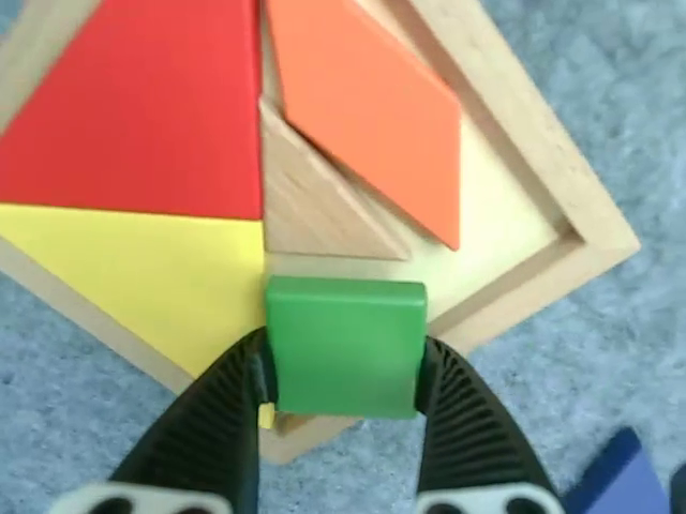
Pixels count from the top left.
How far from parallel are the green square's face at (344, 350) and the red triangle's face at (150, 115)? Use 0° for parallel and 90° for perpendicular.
2 degrees
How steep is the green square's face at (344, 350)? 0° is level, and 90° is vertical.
4 degrees
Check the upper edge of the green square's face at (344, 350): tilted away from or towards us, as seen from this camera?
towards
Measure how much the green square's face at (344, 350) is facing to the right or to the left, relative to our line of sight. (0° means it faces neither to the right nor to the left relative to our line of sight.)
6 degrees left
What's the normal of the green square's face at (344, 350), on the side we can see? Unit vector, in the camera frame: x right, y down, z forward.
(-0.09, 0.45, -0.89)
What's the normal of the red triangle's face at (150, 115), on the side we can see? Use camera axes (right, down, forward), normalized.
(-0.06, 0.47, -0.88)
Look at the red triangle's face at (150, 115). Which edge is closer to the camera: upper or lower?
upper
